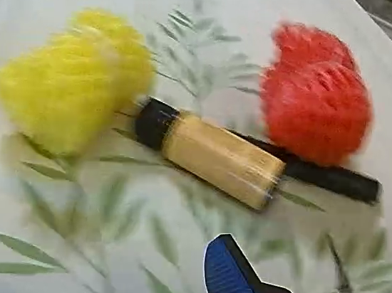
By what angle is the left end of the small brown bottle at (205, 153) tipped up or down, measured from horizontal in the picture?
30° up
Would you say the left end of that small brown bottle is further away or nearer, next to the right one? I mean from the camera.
Further away
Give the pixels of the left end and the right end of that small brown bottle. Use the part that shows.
(137, 114) and (273, 192)
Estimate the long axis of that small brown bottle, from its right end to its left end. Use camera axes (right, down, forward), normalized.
[-0.85, -0.48, 0.22]
